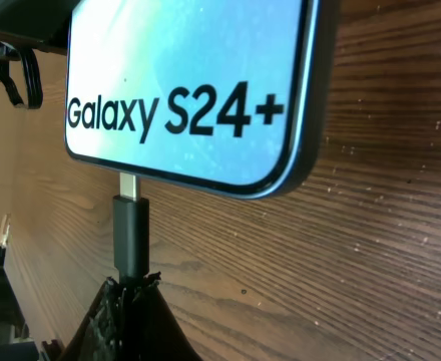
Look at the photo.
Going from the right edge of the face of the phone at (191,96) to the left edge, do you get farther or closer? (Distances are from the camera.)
Farther
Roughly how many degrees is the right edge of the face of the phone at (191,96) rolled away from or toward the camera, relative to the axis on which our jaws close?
51° toward the camera
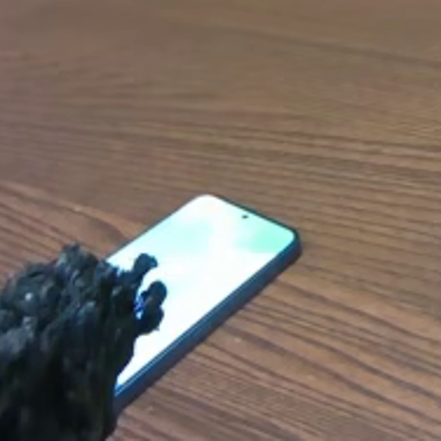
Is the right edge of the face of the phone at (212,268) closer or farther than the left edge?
Closer
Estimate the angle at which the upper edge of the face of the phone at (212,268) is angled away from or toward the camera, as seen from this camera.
50° away from the camera
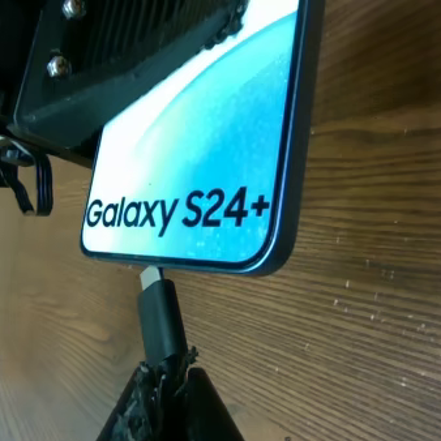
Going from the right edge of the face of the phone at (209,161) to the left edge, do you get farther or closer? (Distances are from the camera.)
Farther
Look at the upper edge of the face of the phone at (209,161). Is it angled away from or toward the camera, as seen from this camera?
Away from the camera
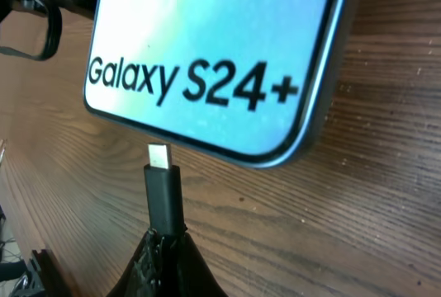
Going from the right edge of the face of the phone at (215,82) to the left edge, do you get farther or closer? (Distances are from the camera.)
Farther
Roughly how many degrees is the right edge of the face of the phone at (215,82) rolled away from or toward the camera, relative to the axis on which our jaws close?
42° toward the camera
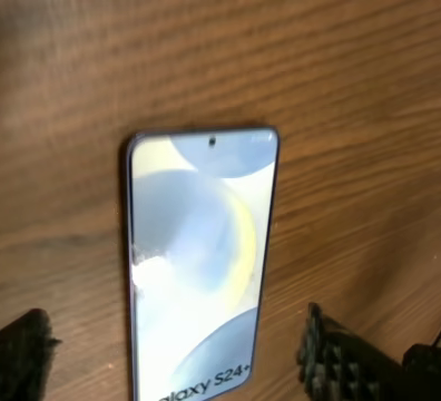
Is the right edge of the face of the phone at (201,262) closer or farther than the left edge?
Farther
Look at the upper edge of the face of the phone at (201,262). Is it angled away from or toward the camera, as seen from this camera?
Toward the camera
